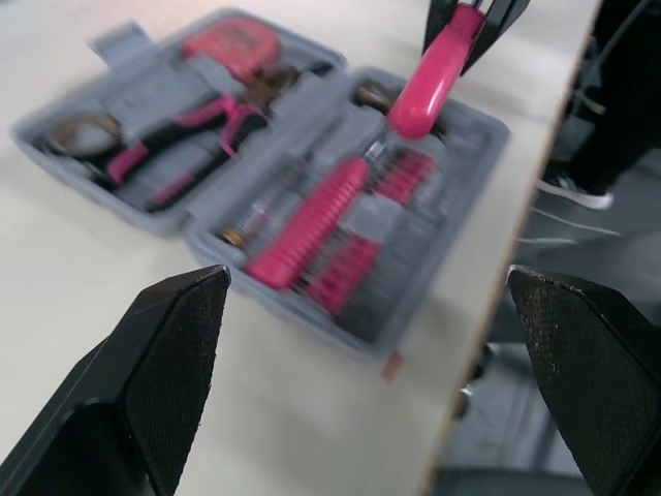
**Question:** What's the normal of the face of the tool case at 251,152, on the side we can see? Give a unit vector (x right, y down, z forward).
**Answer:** x=0.07, y=-0.56, z=-0.82

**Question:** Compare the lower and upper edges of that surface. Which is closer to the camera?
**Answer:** The lower edge.

